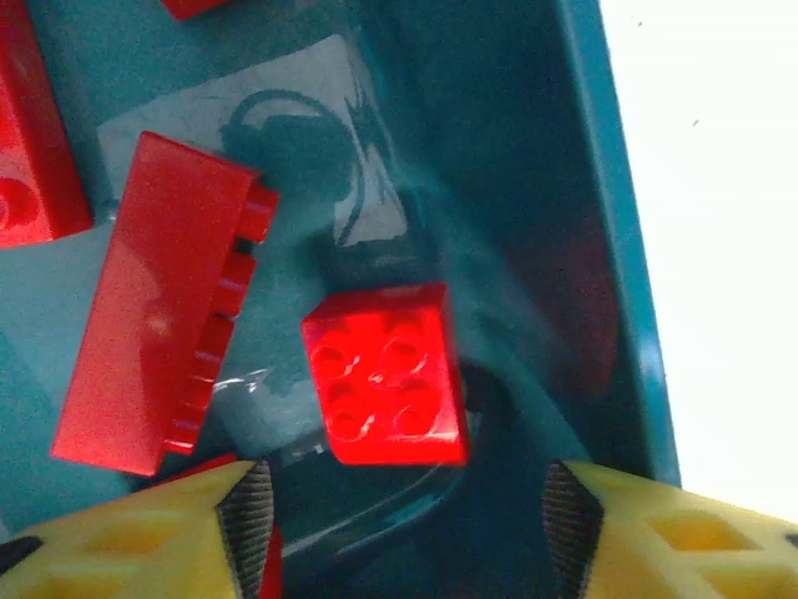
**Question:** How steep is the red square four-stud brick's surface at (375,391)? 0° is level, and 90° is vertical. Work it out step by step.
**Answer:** Normal (right, down, forward): [0.01, 0.17, -0.99]
Up: [0.23, 0.25, -0.94]
Result: 14°.

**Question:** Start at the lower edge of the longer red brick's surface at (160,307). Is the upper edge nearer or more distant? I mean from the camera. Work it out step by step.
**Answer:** Normal (right, down, forward): [0.17, 0.25, -0.95]
Result: Nearer.

